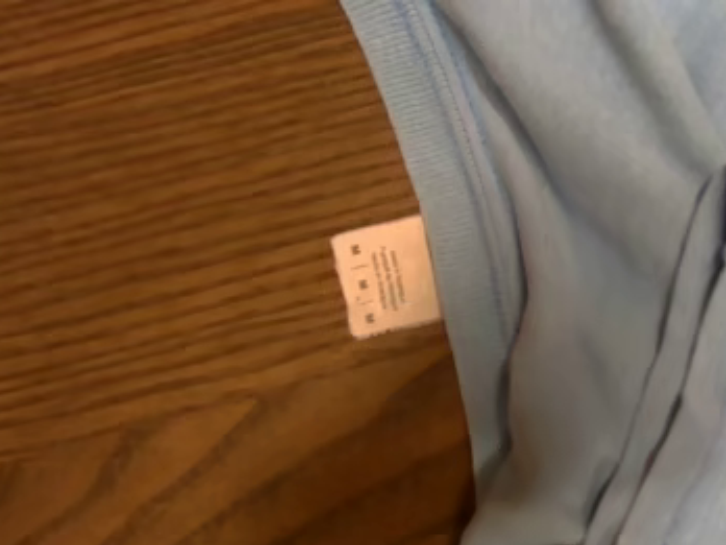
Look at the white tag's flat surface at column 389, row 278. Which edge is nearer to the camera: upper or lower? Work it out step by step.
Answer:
Normal (right, down, forward): x=-0.29, y=-0.16, z=-0.94
Result: Lower
